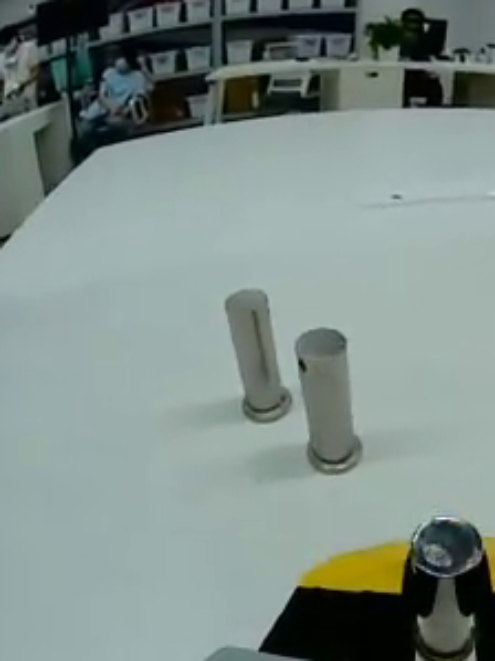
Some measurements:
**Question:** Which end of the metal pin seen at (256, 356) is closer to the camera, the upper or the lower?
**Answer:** the upper end

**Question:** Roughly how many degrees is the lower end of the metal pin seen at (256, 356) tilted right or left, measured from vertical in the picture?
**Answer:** right by 11°

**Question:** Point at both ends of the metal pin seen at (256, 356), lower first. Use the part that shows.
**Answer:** (270, 421) and (244, 290)

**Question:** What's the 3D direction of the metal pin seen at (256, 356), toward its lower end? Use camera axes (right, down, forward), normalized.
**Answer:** x=0.16, y=0.81, z=0.56

